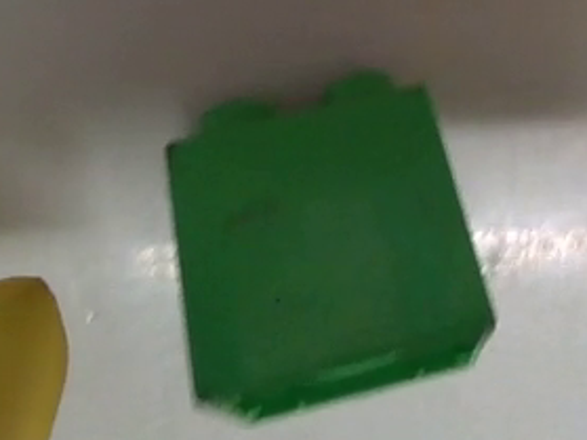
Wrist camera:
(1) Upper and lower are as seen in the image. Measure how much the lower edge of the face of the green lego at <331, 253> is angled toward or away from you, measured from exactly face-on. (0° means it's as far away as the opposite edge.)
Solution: toward by 12°
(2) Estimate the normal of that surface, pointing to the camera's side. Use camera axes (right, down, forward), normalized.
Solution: (-0.14, -0.25, -0.96)
